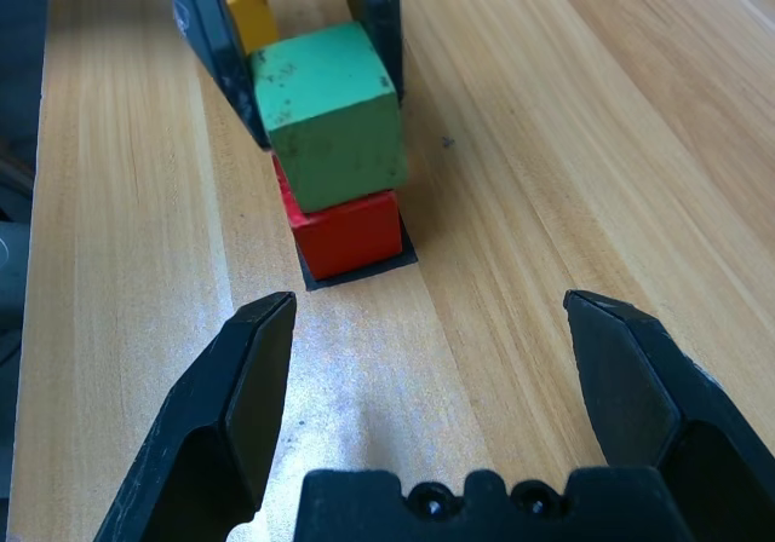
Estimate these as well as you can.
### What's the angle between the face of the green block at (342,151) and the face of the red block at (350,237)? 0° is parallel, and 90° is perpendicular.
4 deg

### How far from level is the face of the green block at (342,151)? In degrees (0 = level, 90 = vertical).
85 deg

